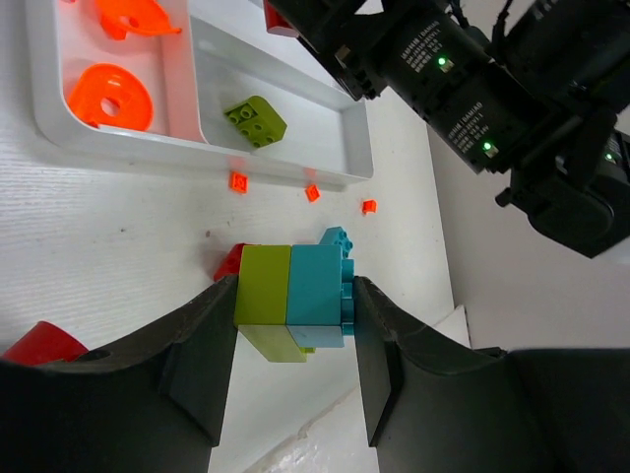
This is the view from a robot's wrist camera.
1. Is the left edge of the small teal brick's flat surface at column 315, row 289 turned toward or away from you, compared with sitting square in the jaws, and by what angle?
4° away from me
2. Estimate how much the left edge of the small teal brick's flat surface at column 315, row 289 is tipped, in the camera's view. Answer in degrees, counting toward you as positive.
-6
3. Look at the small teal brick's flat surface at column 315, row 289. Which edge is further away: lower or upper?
The upper edge
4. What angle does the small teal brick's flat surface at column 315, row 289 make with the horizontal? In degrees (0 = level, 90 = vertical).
60°
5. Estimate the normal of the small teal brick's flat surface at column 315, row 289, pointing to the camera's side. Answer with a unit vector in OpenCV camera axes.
x=-0.09, y=-0.52, z=-0.85
